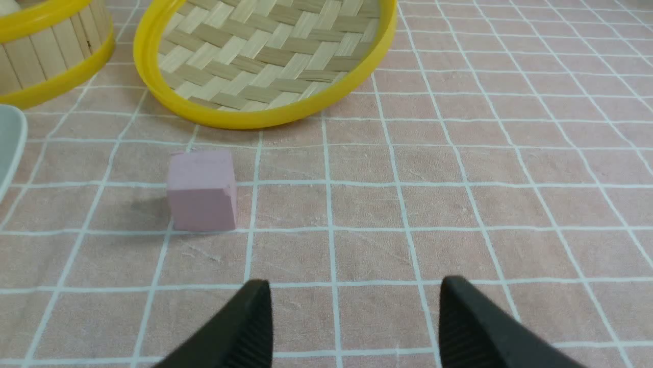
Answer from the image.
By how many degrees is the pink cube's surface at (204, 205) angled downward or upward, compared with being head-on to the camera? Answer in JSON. {"direction": "down", "degrees": 44}
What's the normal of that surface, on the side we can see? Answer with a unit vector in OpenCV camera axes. [0.08, 0.66, -0.74]
